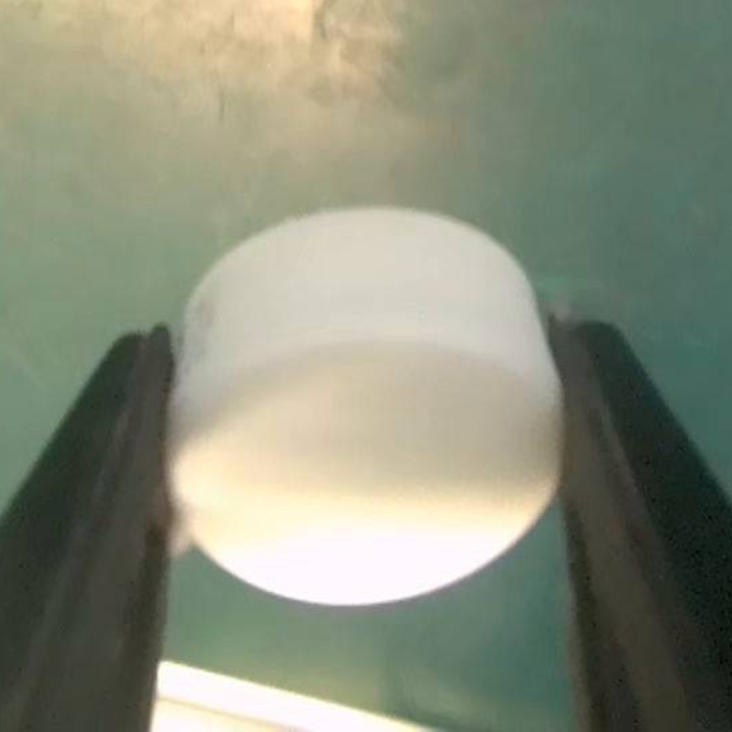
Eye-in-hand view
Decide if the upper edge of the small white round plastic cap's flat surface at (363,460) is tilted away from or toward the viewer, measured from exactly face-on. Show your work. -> Normal (right, down, forward): [0.07, 0.77, -0.64]
Result: Toward the viewer
